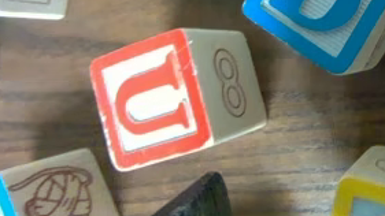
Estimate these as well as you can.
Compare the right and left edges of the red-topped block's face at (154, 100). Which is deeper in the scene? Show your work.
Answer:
Normal (right, down, forward): [-0.57, 0.12, -0.81]
Result: The left edge.
